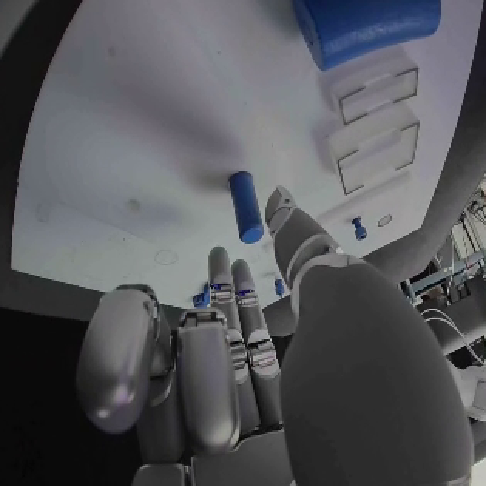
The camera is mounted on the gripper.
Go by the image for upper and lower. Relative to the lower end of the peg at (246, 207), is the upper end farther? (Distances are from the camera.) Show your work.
Ends: upper (239, 171); lower (253, 243)
Axis, lower to upper (right, down, forward): [-0.20, -0.83, 0.51]
Result: yep

